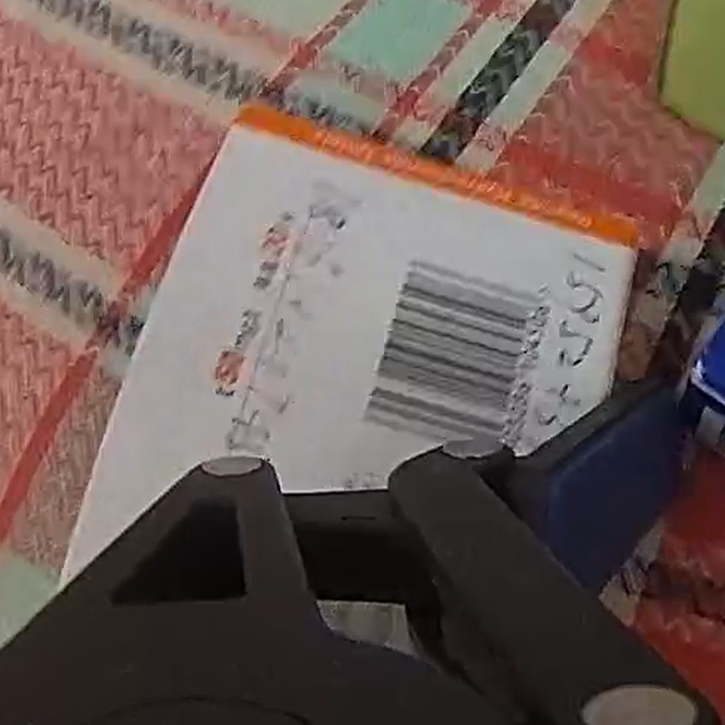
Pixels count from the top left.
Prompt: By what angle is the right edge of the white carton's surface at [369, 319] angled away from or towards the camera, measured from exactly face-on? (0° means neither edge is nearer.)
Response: Towards by 4 deg

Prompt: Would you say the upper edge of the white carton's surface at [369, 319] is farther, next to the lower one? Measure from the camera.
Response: Yes

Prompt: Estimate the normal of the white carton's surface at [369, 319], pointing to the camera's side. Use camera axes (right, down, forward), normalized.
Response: [-0.07, -0.41, -0.91]

